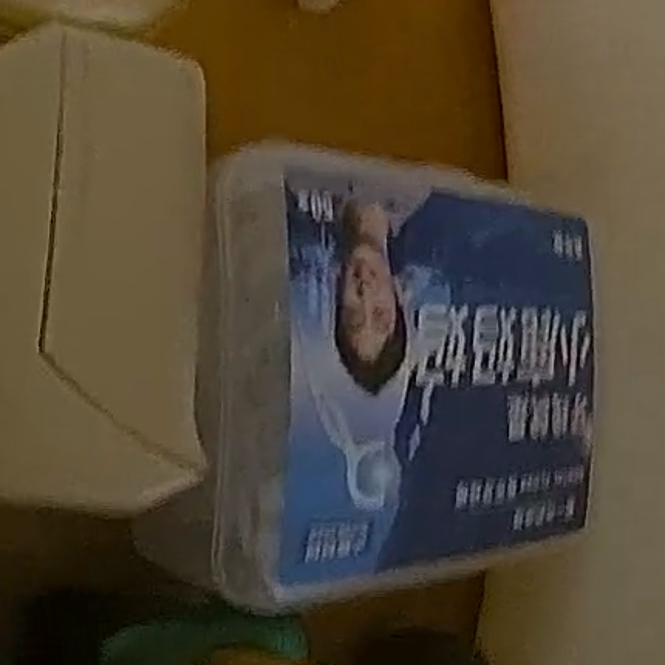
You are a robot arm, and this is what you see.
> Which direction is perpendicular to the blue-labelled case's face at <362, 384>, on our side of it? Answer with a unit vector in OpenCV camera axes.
(0.67, -0.04, -0.74)
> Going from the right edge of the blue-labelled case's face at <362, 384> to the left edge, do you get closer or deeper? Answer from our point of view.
Closer.
